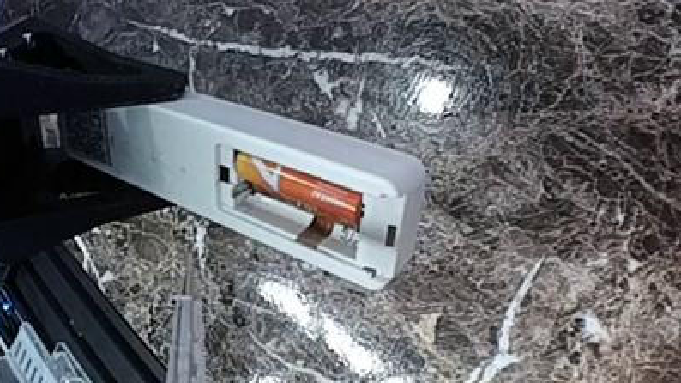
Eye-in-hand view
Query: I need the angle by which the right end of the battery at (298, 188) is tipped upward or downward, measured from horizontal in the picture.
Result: Down by 21°.
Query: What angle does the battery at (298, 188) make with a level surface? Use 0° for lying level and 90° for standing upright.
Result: 7°.
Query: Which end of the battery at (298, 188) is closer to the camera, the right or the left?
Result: Right.
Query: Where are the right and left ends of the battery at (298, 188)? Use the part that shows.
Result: (364, 214) and (232, 163)
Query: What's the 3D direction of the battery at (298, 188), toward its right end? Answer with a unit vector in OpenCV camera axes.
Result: x=0.86, y=0.32, z=-0.39
